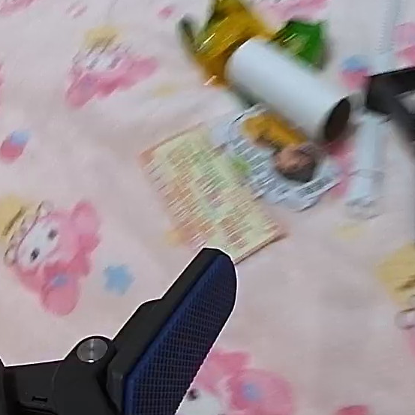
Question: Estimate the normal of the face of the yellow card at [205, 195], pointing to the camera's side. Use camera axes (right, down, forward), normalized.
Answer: (-0.19, -0.51, -0.84)

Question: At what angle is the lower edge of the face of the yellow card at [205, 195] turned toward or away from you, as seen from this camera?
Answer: 33° toward

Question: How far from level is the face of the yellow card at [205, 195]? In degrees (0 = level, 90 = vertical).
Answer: 2°

